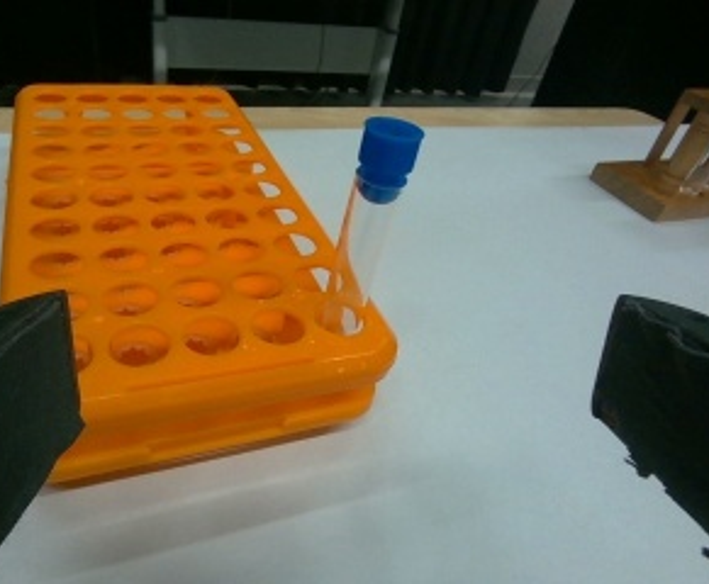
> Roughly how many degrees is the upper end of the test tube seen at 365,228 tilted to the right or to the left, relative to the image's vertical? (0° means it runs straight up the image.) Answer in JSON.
{"direction": "right", "degrees": 15}
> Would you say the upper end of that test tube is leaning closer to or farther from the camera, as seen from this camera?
closer
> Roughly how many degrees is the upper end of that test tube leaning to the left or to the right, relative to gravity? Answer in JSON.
{"direction": "none", "degrees": 0}
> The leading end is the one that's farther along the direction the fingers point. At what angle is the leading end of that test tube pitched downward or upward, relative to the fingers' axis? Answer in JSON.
{"direction": "down", "degrees": 63}
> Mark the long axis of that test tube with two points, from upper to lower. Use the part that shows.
396,119 and 337,332
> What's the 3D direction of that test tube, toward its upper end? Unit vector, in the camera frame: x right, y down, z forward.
x=0.20, y=-0.70, z=-0.69
